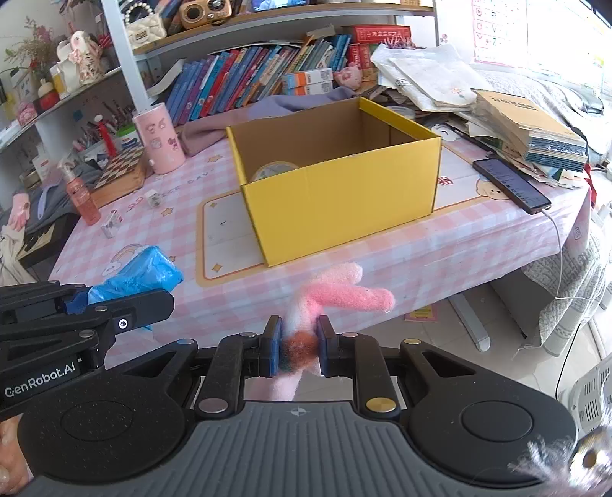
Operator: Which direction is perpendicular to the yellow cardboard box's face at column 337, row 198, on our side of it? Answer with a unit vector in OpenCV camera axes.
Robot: x=0.30, y=0.64, z=-0.70
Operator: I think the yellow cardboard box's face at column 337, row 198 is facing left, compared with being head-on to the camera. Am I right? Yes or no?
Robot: no
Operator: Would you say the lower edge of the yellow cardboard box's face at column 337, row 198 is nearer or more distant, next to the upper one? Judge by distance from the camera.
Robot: more distant
